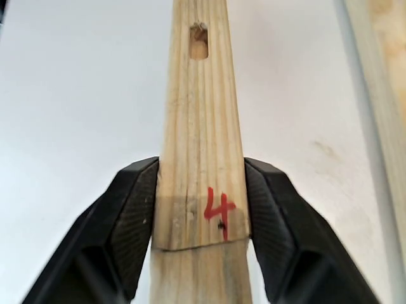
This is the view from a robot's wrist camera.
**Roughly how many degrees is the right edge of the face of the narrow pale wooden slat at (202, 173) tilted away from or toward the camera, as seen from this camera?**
1° toward

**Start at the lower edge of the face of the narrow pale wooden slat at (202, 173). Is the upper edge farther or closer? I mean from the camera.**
farther

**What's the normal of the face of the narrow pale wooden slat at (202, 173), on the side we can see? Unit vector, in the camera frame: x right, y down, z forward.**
[-0.02, -0.37, -0.93]

